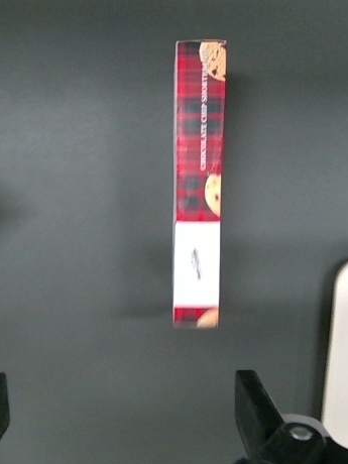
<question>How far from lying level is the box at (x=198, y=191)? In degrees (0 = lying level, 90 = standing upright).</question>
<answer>2 deg</answer>
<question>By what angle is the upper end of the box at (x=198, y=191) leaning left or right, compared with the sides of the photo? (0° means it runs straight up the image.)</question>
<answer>1 deg right</answer>
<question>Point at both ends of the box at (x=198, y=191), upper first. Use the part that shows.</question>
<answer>(x=200, y=40) and (x=195, y=328)</answer>
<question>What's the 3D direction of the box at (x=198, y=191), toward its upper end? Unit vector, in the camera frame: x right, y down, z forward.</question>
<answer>x=0.01, y=-0.99, z=-0.10</answer>
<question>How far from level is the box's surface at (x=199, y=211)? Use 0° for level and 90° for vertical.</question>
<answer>5 deg</answer>
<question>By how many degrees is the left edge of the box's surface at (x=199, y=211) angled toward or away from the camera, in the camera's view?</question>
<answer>4 deg toward</answer>
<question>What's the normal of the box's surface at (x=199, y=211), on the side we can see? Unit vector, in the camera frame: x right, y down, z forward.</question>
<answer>x=0.00, y=0.10, z=-1.00</answer>
